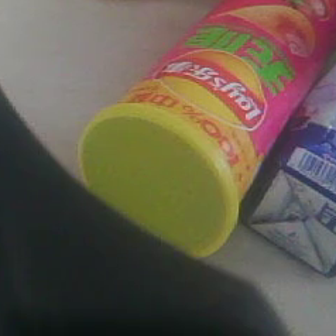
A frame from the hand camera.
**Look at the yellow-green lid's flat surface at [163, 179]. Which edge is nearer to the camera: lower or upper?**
the upper edge

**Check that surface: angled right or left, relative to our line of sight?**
left

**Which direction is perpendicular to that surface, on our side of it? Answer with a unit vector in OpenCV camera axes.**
x=-0.41, y=0.54, z=-0.74

